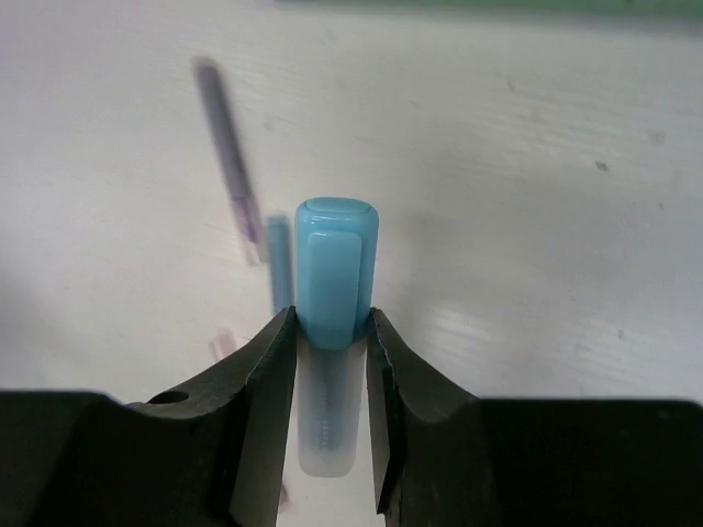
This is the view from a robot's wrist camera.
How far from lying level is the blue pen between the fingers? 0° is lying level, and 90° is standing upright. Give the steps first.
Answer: Ends: lower 323,476; upper 339,198
Axis, upper to lower (right, down, forward): (-0.07, 0.91, 0.41)
Up: (-0.39, 0.17, -0.91)
Result: 11 degrees
